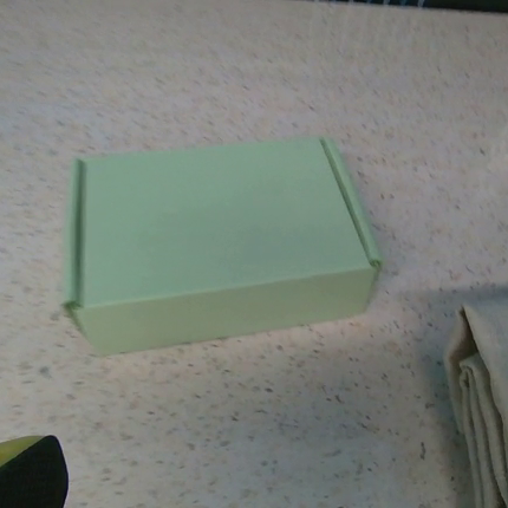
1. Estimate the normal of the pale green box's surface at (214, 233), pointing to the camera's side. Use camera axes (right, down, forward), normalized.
x=0.01, y=-0.62, z=-0.79
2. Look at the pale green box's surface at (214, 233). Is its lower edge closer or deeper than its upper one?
Closer
